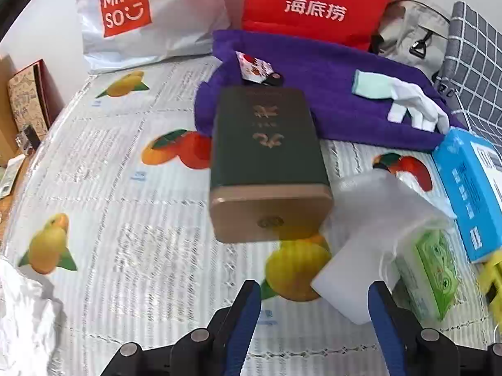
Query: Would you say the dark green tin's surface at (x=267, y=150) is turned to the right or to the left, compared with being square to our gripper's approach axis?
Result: To the right.
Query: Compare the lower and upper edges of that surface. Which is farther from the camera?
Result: The upper edge.
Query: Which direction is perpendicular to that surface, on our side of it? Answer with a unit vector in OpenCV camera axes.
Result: x=0.02, y=-0.56, z=-0.83
